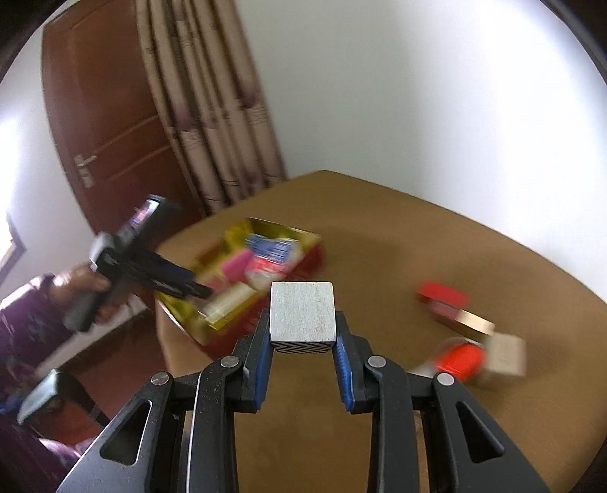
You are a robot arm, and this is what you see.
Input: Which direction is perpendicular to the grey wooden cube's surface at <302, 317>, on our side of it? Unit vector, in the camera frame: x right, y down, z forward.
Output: [0.04, -0.59, -0.80]
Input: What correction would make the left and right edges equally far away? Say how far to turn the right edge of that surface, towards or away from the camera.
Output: Turn it towards the camera by 2°.
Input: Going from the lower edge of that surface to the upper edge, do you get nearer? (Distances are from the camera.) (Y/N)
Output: N
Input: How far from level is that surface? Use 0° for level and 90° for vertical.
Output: 22°.
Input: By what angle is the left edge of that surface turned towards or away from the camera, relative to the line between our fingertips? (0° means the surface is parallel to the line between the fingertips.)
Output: Towards the camera by 1°.
